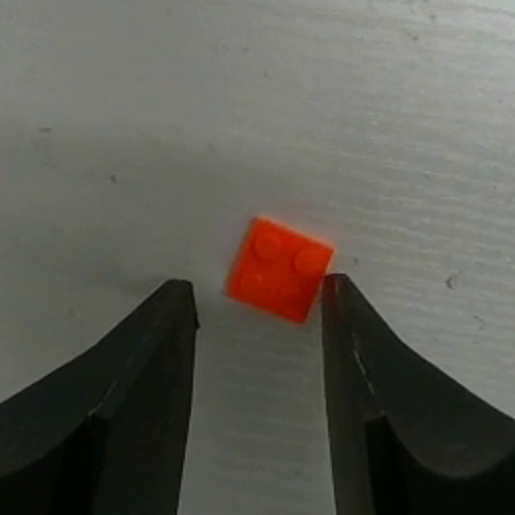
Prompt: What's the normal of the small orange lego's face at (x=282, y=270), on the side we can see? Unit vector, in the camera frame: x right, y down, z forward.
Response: x=-0.06, y=0.20, z=-0.98

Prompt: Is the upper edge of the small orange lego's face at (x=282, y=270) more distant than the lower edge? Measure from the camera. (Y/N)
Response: N

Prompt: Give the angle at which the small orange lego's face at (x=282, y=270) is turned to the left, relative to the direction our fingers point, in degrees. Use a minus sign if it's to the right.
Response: 2

